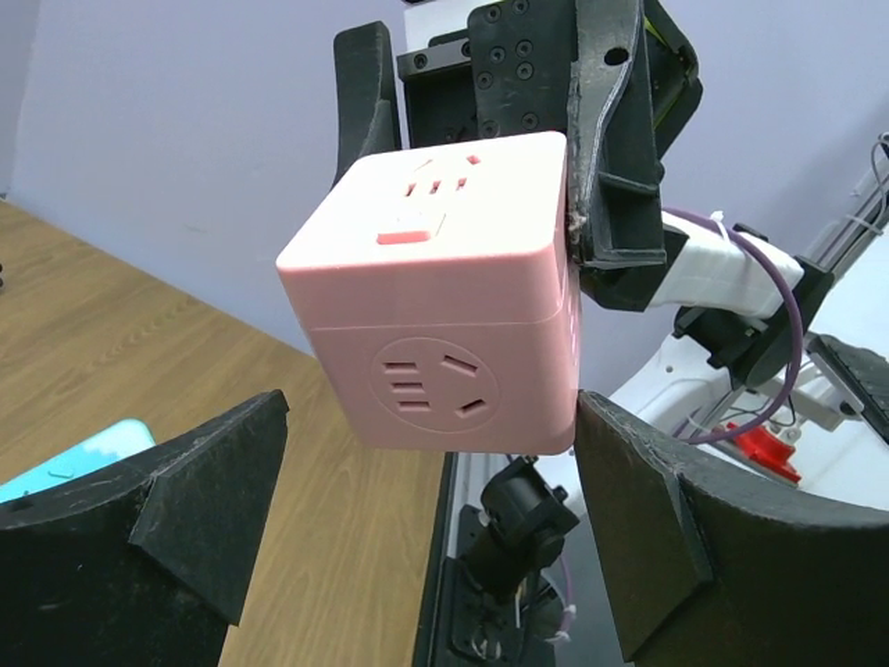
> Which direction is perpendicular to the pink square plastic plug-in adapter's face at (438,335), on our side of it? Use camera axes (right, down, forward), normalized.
(-0.21, 0.64, -0.74)
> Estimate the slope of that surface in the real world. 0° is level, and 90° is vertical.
70 degrees
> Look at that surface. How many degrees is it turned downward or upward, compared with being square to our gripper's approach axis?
upward by 10 degrees
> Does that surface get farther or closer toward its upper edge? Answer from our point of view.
closer
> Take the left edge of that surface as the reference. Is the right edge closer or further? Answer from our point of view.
closer
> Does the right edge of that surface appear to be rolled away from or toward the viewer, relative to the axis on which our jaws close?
toward the viewer
